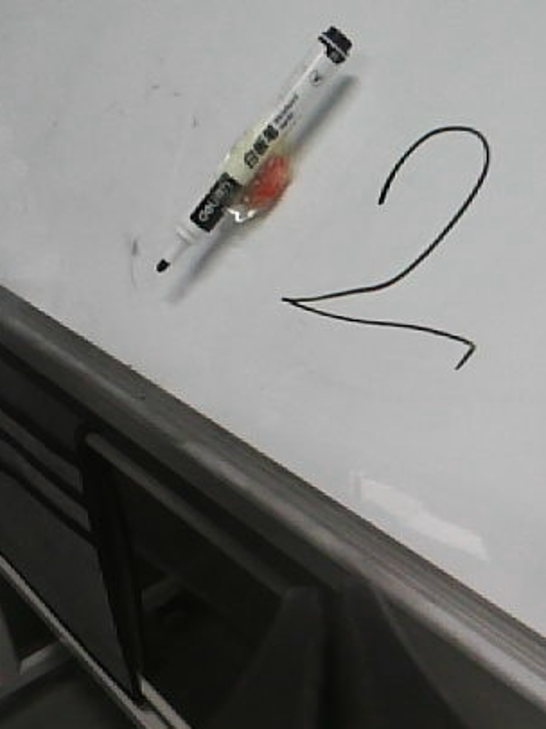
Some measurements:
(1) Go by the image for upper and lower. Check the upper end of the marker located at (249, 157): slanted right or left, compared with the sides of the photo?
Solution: right
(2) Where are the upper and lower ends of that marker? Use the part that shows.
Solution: (345, 36) and (159, 272)
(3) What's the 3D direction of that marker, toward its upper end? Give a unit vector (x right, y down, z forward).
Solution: x=0.63, y=-0.75, z=-0.20
